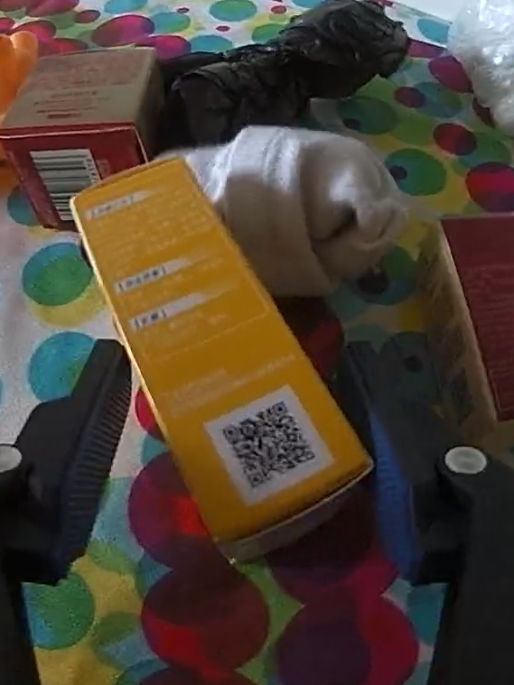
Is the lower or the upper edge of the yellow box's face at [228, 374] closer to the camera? Lower.
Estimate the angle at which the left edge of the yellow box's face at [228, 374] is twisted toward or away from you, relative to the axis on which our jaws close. 2° away.
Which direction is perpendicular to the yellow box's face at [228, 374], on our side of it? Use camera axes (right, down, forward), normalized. x=0.00, y=-0.38, z=-0.93
